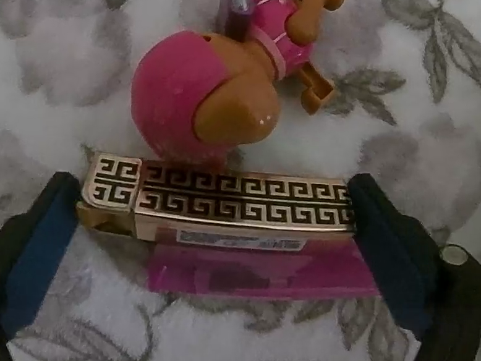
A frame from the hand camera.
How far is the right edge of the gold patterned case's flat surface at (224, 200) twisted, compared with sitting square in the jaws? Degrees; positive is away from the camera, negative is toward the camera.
5

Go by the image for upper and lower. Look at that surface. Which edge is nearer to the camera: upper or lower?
lower

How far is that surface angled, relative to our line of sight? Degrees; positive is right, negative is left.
9

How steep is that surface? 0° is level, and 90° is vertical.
33 degrees

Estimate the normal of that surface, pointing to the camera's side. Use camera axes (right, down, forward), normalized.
[0.16, -0.55, -0.82]

